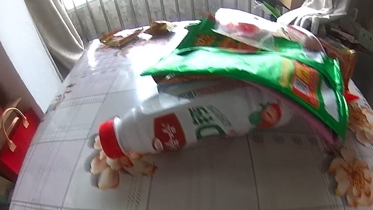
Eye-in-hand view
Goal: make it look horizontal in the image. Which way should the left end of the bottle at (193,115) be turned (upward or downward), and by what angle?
turn it up by 13 degrees
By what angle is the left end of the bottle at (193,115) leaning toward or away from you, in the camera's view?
toward by 3 degrees
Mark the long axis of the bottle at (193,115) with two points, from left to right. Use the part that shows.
(100,141) and (288,98)
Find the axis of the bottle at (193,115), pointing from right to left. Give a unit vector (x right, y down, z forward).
[-0.97, 0.24, -0.02]
